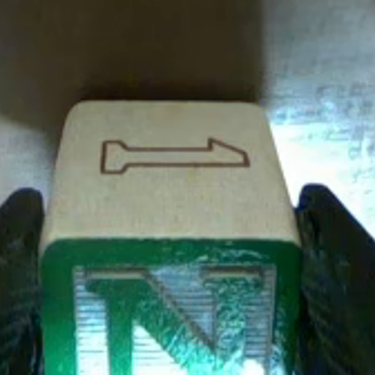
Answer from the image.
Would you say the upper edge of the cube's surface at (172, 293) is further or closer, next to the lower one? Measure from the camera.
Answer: Closer.
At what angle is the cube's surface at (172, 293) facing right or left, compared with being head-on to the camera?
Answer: 0 deg.
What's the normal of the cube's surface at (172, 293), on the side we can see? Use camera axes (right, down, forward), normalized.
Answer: [0.02, 0.46, -0.89]
